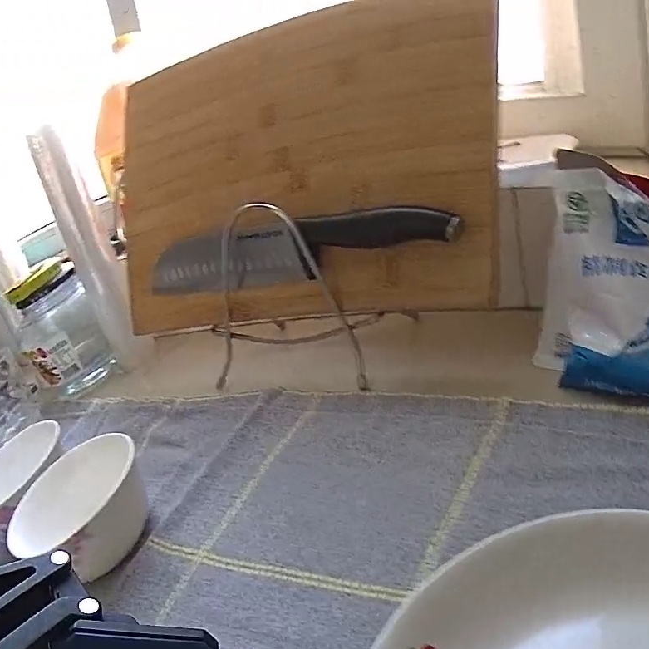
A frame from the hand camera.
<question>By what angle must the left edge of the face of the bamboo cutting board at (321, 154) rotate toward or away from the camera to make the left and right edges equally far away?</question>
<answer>Turn it toward the camera by 34 deg</answer>
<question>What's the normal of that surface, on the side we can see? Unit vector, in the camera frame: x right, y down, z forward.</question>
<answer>[-0.54, 0.11, -0.83]</answer>
